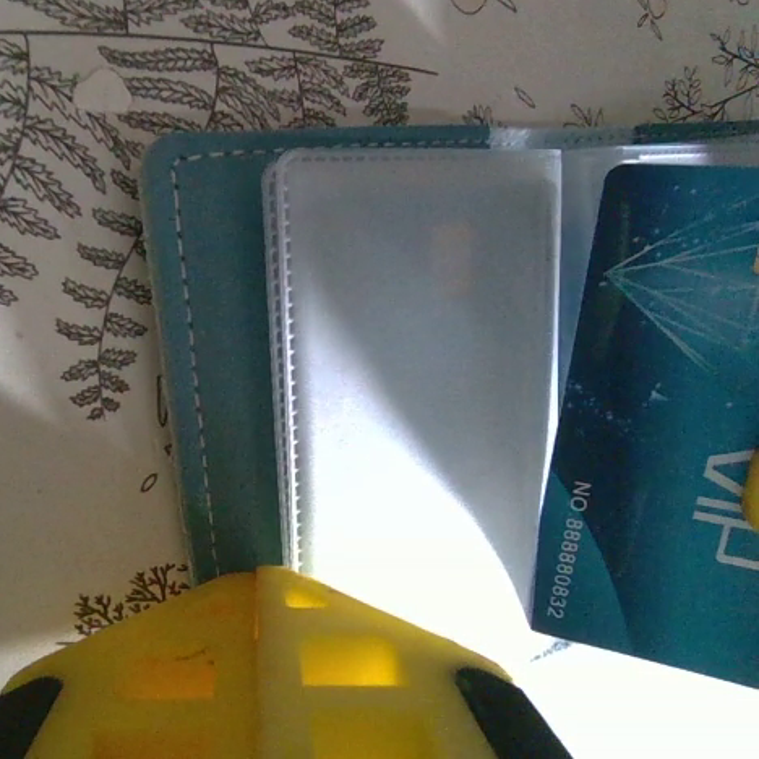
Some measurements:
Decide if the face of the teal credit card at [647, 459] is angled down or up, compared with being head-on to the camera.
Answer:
Down.
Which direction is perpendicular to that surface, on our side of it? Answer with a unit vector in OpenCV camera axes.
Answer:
(-0.28, 0.14, -0.95)
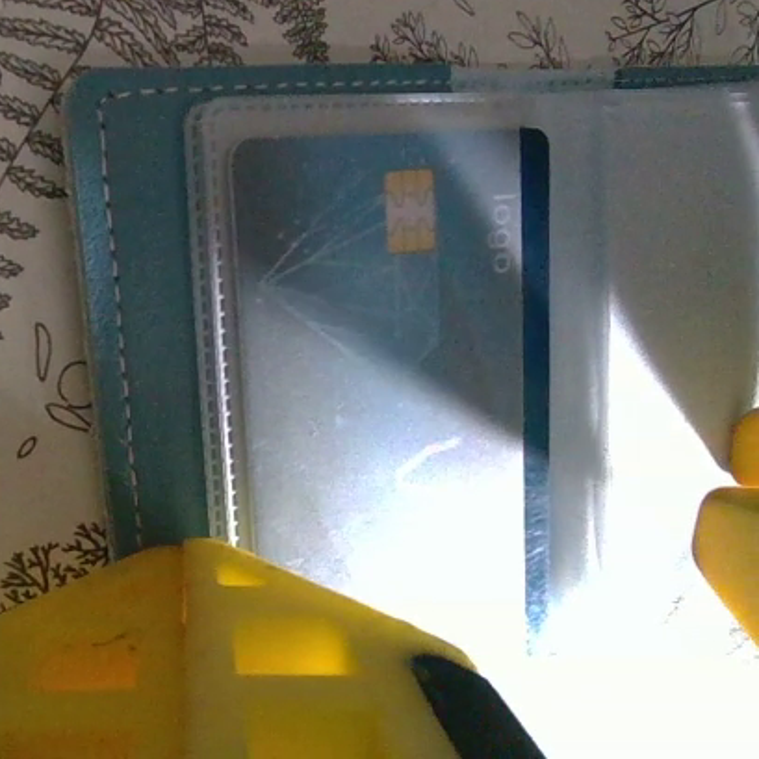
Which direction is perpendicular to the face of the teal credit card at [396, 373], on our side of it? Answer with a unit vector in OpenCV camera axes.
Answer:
(0.62, 0.19, -0.77)
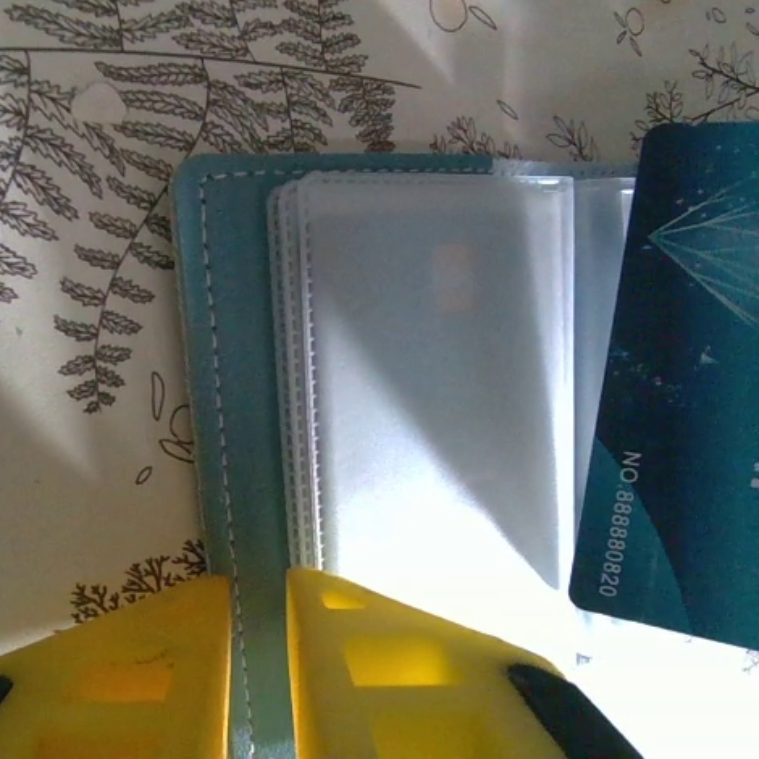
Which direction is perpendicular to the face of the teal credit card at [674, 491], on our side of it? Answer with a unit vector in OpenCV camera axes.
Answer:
(-0.35, 0.05, -0.94)
